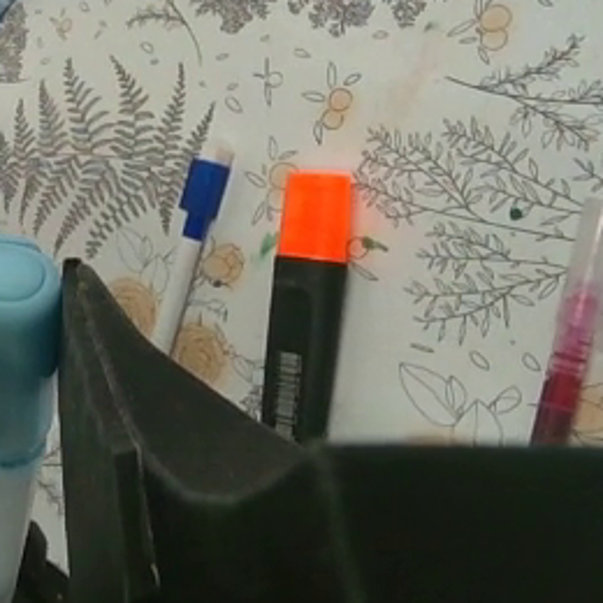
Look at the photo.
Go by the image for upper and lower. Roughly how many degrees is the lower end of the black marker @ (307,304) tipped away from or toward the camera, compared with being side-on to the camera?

Away from the camera by 1°

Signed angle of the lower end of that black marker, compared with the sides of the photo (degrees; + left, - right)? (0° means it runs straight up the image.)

7

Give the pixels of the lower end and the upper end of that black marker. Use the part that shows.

(290,440) and (323,171)

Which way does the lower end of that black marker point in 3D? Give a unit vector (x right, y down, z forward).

(-0.14, 0.99, 0.01)

